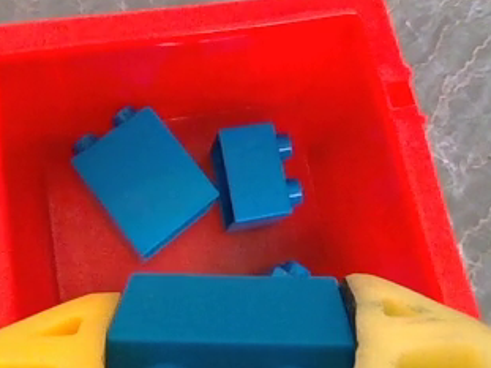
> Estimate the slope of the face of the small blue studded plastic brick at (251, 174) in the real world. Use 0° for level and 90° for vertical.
1 degree
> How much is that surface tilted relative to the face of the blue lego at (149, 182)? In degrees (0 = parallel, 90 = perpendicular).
2 degrees
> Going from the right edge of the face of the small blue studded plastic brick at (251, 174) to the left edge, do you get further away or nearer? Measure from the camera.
Nearer
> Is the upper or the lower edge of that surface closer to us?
Lower
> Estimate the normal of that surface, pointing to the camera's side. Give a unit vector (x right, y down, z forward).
[0.15, -0.20, -0.97]
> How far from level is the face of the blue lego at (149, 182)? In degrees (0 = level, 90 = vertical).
2 degrees
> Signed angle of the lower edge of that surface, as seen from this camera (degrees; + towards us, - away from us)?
11
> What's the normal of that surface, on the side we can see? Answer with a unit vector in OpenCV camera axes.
[0.19, -0.19, -0.96]
